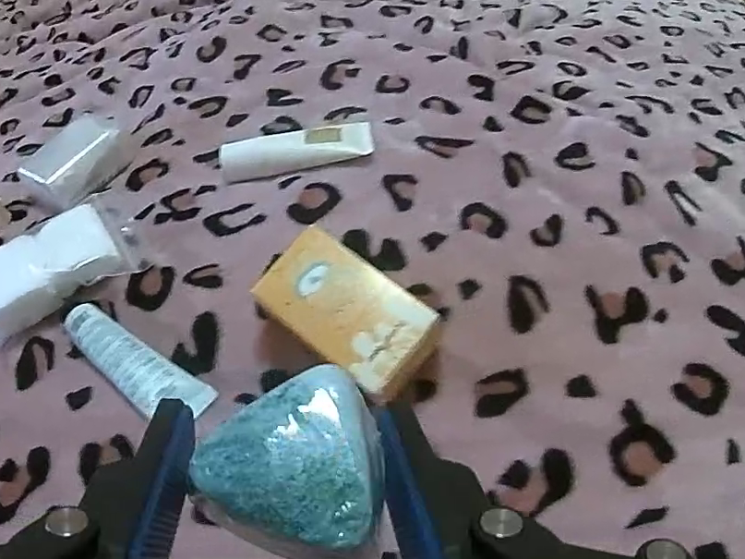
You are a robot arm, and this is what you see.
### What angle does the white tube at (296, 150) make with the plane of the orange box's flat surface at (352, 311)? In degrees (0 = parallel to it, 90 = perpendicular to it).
0 degrees

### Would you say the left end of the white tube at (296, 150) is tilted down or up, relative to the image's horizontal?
Down

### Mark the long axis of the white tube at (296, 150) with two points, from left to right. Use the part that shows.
(220, 165) and (373, 137)

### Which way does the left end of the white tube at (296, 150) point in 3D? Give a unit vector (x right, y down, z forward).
x=-0.99, y=0.15, z=0.02

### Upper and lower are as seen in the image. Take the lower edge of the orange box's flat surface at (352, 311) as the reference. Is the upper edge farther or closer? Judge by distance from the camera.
Farther

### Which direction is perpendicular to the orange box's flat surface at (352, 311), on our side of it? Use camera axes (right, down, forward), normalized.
x=-0.07, y=-0.41, z=-0.91

